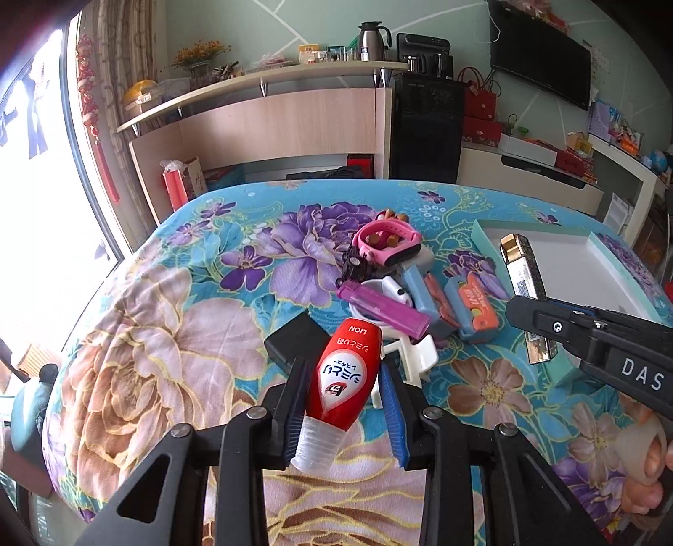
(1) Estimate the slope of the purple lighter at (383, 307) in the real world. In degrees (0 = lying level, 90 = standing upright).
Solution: 4 degrees
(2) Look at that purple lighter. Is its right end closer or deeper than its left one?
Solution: closer
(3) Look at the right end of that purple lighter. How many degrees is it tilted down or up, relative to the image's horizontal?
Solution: down by 30 degrees
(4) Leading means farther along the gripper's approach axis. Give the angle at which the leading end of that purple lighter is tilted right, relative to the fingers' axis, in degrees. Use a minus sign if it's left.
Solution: -48
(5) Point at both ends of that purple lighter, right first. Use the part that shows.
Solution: (425, 332) and (340, 283)
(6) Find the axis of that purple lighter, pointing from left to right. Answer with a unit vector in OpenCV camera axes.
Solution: x=0.71, y=0.38, z=-0.59
